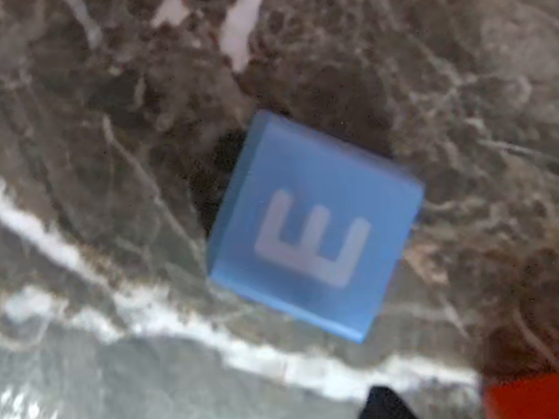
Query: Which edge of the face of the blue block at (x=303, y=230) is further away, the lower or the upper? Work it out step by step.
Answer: Normal (right, down, forward): (0.12, 0.29, -0.95)
Result: Lower.
